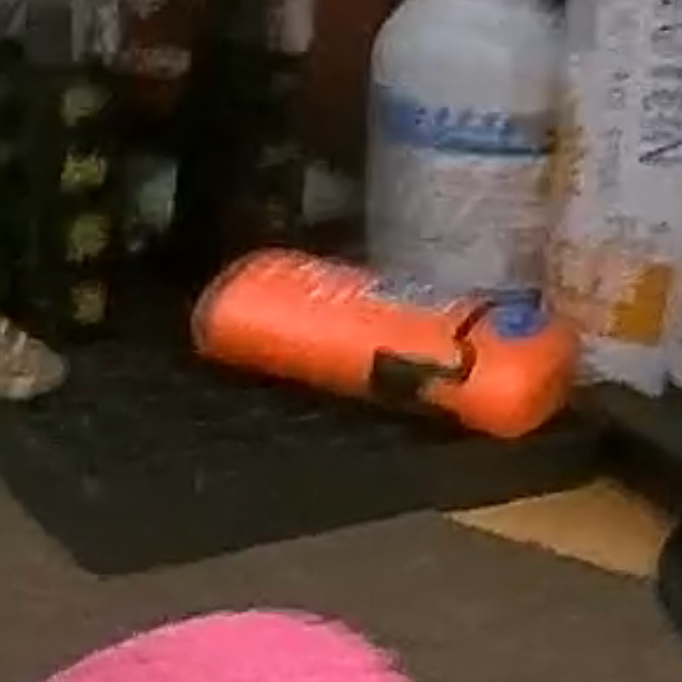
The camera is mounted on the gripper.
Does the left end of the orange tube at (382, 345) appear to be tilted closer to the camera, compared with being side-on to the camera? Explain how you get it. Ends: left (195, 290); right (567, 404)
Axis, right to left (right, down, forward): (-0.89, -0.27, 0.38)
Result: nope
